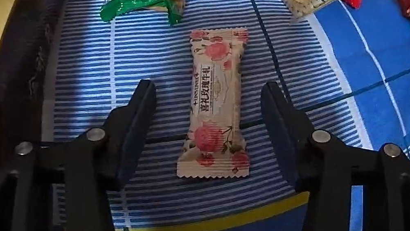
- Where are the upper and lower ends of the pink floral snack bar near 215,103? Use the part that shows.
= 217,27 and 212,179
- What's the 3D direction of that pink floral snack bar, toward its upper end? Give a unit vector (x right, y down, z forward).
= (0.04, -0.98, 0.21)
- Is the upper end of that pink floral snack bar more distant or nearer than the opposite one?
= more distant
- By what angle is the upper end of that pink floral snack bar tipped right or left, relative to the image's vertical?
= right by 2°
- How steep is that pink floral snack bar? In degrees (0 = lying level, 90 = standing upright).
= 3°
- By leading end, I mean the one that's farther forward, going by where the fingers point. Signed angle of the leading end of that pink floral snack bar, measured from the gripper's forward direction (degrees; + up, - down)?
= 41
